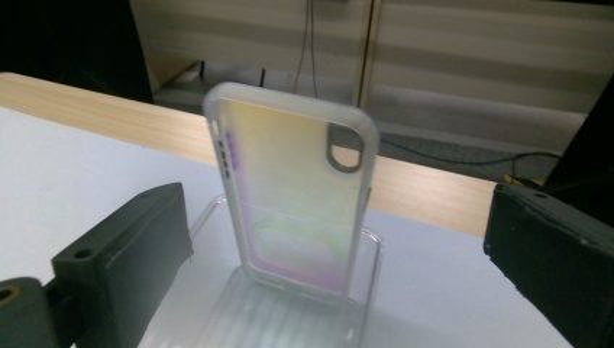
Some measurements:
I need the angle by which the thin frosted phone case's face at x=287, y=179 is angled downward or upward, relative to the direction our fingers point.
down by 28 deg
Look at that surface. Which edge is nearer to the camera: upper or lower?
upper
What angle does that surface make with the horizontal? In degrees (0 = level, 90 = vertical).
86 deg
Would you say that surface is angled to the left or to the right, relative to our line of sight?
left
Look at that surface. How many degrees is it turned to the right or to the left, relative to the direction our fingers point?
left by 17 deg
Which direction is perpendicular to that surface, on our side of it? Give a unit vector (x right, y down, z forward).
[-0.26, 0.69, -0.68]
